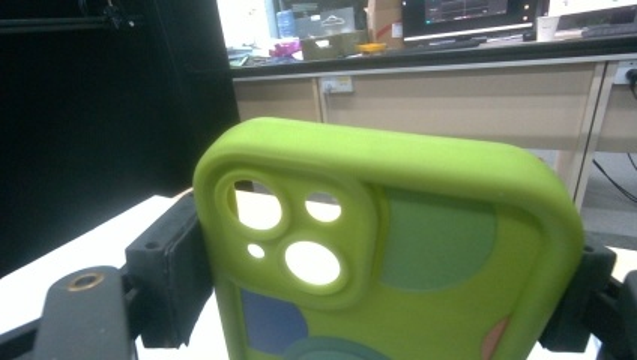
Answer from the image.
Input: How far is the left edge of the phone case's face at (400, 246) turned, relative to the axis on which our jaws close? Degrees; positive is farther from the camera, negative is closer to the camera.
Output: 14
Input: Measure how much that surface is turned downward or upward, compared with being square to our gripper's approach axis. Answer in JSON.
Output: {"direction": "down", "degrees": 8}
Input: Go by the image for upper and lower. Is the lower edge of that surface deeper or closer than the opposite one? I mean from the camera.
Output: Deeper.
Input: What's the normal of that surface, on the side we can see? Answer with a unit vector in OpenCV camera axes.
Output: (-0.23, 0.43, -0.88)
